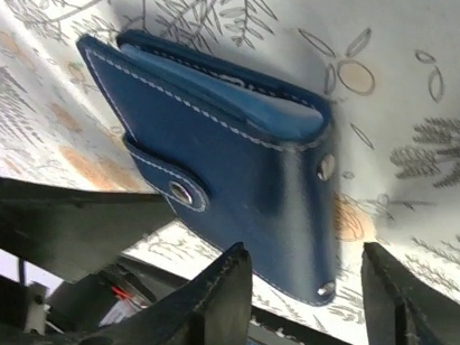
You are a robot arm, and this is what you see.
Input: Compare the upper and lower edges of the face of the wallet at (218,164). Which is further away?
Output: lower
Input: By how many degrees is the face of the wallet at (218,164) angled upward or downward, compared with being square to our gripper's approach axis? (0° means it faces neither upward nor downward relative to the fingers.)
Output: down by 3°
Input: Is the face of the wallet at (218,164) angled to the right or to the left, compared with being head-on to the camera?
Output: left
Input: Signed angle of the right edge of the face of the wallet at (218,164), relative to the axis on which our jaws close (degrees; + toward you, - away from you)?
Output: 34
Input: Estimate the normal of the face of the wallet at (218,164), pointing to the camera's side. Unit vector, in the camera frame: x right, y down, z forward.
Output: [-0.63, 0.66, -0.42]
